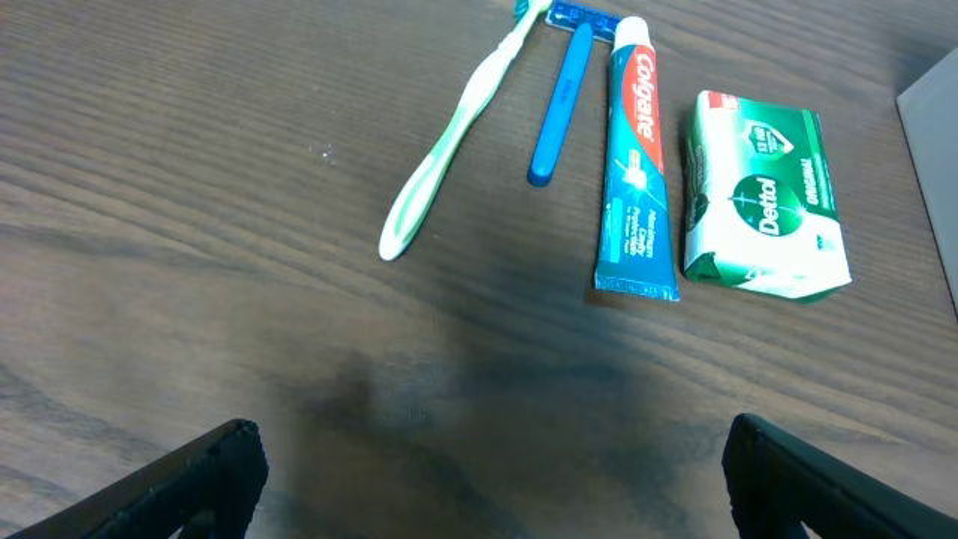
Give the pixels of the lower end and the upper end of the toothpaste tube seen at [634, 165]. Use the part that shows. [638, 300] and [630, 17]
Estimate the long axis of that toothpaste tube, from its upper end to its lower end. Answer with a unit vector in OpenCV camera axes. x=-0.09, y=0.93, z=-0.36
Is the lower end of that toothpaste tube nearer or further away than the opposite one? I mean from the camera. nearer
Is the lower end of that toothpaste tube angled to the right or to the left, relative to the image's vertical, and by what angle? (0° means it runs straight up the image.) right by 2°
